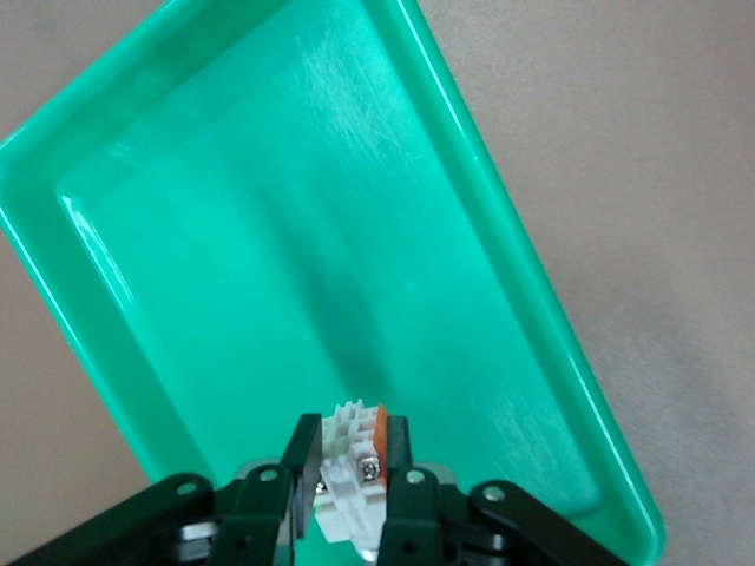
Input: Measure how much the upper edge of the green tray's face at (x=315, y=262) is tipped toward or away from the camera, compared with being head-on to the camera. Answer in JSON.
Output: {"direction": "toward", "degrees": 11}
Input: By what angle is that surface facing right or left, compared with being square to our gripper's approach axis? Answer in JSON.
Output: {"direction": "left", "degrees": 14}
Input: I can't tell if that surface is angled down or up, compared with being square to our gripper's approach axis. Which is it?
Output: down
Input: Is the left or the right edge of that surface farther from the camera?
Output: left
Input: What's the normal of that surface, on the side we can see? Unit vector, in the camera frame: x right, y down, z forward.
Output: x=-0.24, y=0.22, z=-0.95
